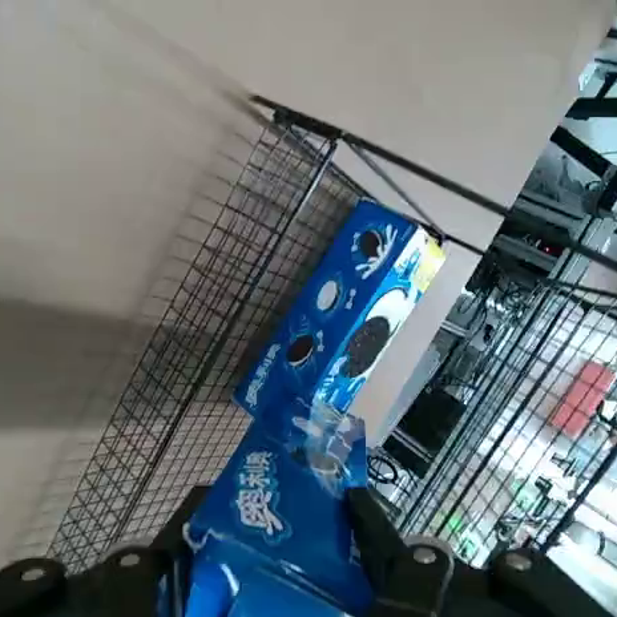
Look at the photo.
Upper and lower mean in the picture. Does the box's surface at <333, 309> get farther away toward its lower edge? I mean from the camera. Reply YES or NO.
NO
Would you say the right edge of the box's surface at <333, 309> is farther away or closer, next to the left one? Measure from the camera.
closer
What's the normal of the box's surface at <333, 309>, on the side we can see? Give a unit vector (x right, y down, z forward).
[-0.50, -0.26, -0.83]
